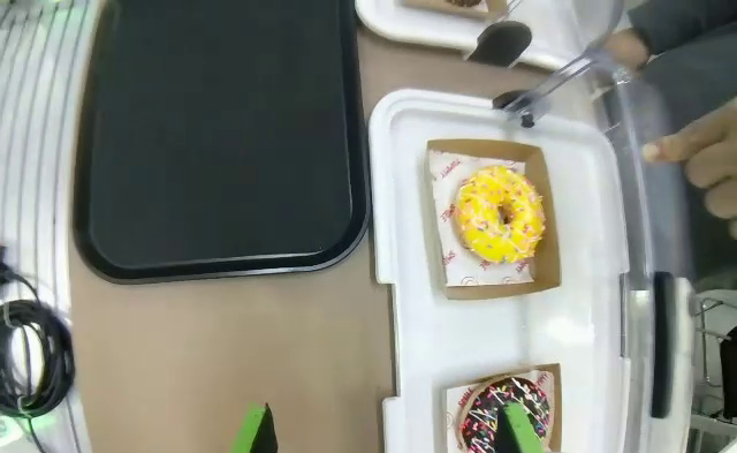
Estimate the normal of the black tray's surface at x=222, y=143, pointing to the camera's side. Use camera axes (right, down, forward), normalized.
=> [0.23, -0.17, -0.96]
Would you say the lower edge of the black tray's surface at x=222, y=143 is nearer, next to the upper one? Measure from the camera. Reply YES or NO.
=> YES
